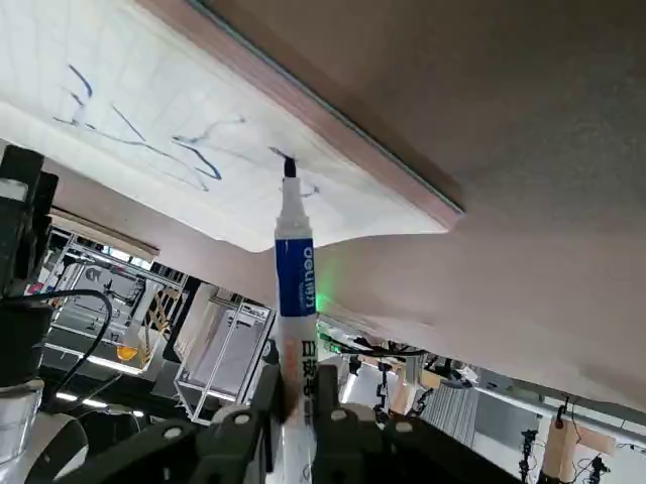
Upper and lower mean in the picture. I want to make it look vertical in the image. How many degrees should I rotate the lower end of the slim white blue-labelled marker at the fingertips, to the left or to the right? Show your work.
Ends: lower column 302, row 483; upper column 290, row 155
Result: turn it 2° to the left
